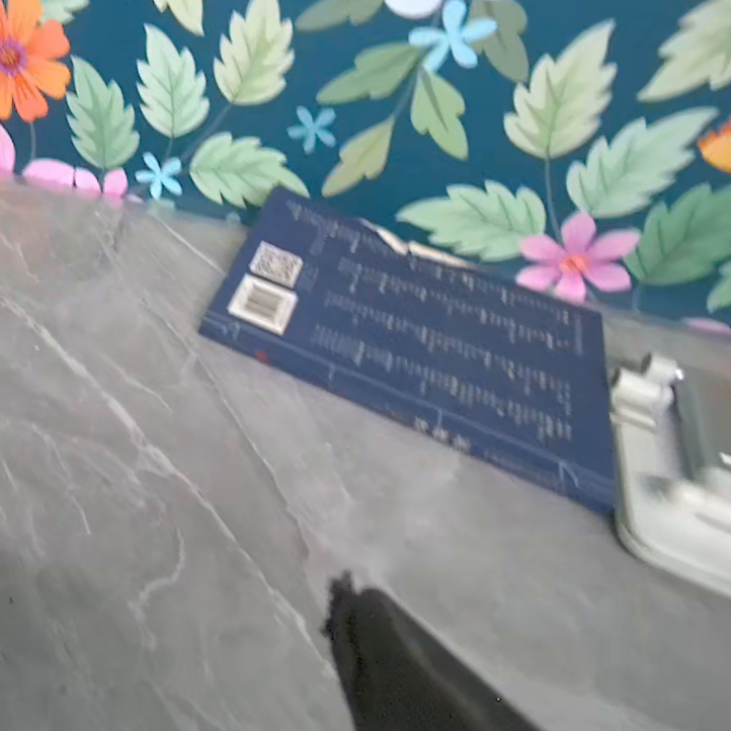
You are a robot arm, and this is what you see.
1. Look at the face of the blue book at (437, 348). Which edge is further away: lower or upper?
the upper edge
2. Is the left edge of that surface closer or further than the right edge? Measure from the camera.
closer
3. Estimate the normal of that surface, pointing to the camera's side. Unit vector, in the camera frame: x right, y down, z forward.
x=0.32, y=-0.68, z=-0.66
